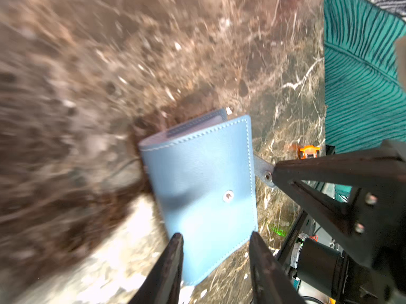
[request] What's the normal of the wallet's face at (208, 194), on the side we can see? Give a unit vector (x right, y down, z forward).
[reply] [0.46, 0.25, -0.85]
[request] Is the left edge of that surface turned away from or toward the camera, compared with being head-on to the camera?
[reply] toward the camera
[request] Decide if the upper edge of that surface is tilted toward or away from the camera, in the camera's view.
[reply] toward the camera
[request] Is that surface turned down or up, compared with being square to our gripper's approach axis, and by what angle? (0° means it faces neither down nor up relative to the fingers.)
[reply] up by 13°
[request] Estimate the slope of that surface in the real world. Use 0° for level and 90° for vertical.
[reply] 15°
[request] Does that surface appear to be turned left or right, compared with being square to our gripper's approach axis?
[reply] right
